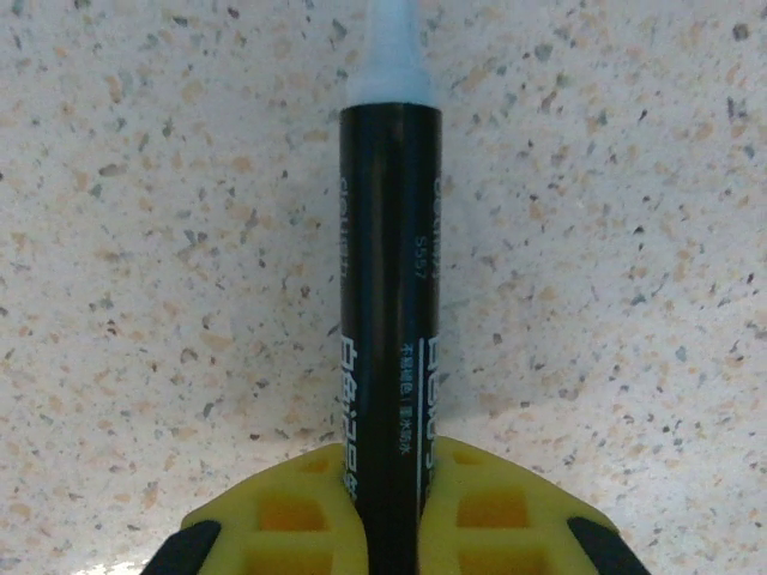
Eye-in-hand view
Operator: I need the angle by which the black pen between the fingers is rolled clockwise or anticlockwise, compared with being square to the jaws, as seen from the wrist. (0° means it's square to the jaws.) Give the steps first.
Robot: Ends: upper [395, 0]; lower [387, 574]
Axis, lower to upper (right, down, forward): (0.01, -0.99, -0.11)
Fingers: (0.01, -0.43, 0.90)
Result: 2 degrees clockwise
